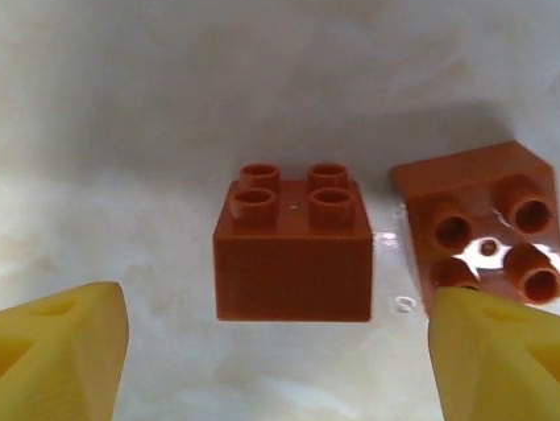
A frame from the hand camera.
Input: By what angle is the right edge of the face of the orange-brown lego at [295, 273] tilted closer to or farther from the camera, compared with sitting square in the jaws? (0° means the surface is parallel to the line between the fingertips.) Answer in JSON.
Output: {"direction": "closer", "degrees": 3}
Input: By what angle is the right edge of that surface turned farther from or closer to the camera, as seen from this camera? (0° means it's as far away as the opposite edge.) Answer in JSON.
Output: {"direction": "closer", "degrees": 1}
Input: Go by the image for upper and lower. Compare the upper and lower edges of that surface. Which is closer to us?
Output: the upper edge
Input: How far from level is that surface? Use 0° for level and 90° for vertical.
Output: 1 degree
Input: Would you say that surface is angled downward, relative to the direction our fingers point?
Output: no
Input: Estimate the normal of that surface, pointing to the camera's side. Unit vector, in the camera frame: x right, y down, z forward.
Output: [-0.05, 0.39, -0.92]
